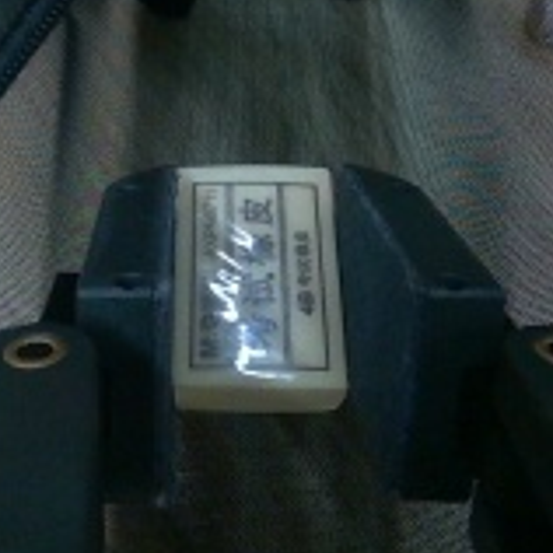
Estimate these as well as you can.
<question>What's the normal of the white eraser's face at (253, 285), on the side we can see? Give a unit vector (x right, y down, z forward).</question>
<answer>(0.15, -0.45, -0.88)</answer>
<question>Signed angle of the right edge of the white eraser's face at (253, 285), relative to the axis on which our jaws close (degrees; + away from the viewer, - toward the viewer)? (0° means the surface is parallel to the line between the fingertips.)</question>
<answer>2</answer>
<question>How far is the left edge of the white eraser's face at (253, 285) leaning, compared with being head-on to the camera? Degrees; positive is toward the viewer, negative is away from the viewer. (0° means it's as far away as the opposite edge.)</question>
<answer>8</answer>
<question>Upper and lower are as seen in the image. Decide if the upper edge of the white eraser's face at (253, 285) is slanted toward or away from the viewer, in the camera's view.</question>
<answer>Away.</answer>
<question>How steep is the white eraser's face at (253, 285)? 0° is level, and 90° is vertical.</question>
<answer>17 degrees.</answer>
